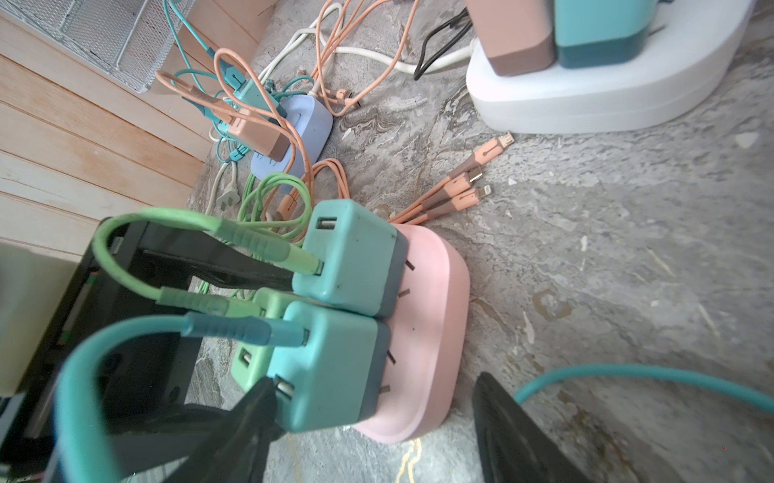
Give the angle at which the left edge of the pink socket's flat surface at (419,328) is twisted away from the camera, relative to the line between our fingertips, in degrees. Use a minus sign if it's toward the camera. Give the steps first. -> Normal (right, down, forward): (-0.47, -0.30, -0.83)
Line between the fingertips: (1.00, 0.00, 0.08)
Result: 32
